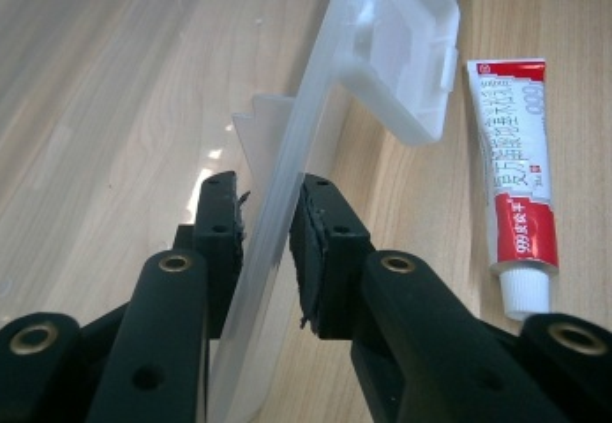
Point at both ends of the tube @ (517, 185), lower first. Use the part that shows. (530, 320) and (504, 51)
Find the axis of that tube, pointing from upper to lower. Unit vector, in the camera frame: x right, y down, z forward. [-0.16, 0.87, -0.47]
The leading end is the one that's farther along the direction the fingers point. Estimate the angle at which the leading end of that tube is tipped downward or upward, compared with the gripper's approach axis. Up by 46°.
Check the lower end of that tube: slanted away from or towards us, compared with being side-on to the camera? Towards.
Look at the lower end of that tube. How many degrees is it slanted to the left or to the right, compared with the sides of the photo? Right by 5°.
